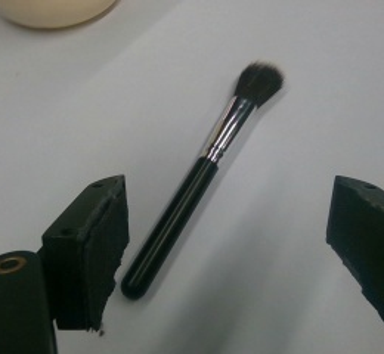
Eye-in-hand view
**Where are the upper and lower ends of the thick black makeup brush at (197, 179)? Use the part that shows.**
(268, 63) and (126, 296)

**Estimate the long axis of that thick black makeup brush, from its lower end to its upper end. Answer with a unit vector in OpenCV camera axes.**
(0.49, -0.79, 0.37)

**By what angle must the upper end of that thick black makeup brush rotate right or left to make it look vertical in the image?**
turn it left by 31°

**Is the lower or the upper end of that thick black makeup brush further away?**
upper

